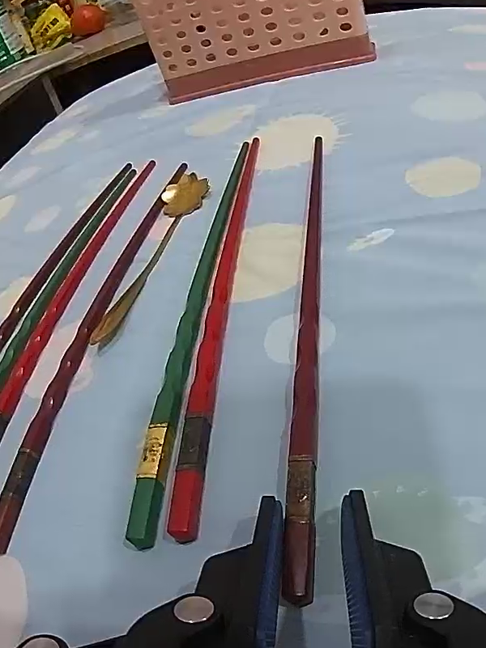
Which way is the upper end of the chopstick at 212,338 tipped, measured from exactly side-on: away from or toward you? away
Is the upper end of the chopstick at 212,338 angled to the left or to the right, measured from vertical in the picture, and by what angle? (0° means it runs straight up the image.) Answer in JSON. {"direction": "right", "degrees": 11}
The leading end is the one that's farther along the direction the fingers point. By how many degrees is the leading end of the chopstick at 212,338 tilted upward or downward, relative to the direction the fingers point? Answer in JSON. {"direction": "up", "degrees": 38}
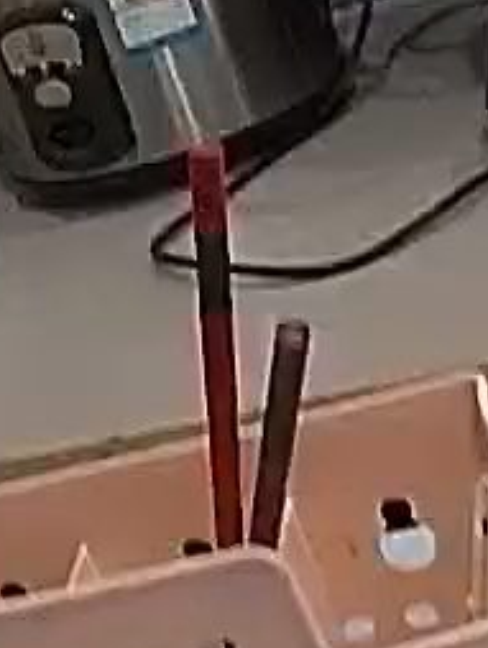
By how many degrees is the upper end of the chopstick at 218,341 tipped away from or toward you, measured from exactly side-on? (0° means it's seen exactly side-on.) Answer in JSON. {"direction": "toward", "degrees": 29}
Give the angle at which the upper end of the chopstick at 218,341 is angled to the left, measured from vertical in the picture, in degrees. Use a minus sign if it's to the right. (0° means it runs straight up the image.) 3
